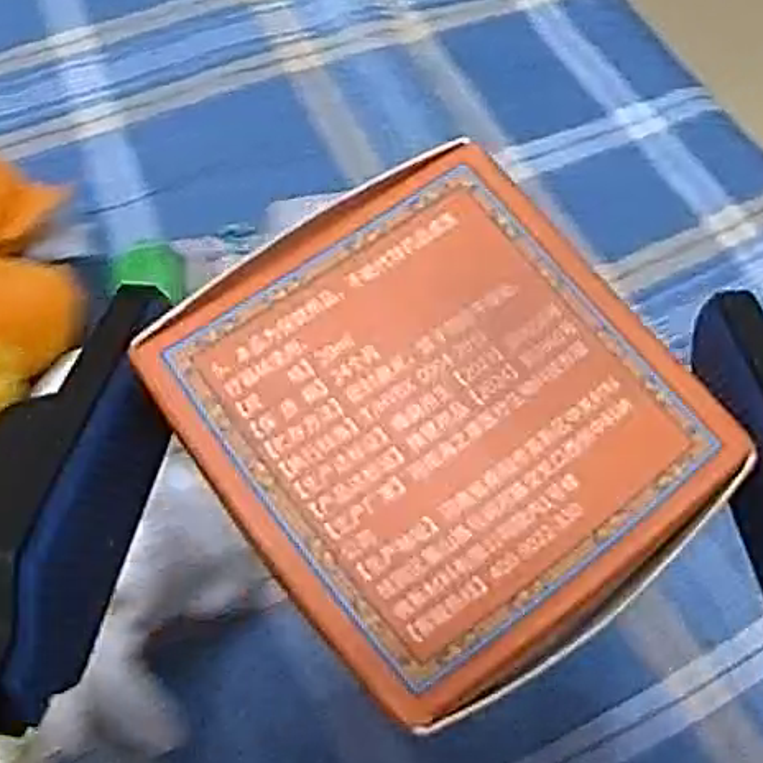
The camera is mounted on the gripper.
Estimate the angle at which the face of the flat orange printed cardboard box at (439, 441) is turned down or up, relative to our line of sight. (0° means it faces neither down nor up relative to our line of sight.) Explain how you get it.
Normal (right, down, forward): [0.03, -0.32, -0.95]
Result: Up by 15°
